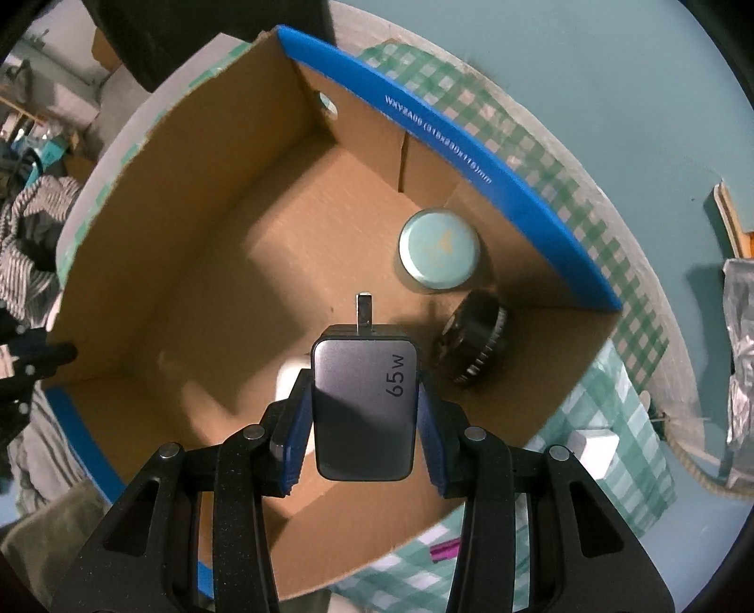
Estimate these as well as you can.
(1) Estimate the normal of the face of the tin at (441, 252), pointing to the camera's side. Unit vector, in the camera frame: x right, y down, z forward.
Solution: (-0.03, 0.04, -1.00)
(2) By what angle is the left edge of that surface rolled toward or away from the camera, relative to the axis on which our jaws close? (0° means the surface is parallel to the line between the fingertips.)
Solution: Away from the camera by 4 degrees.
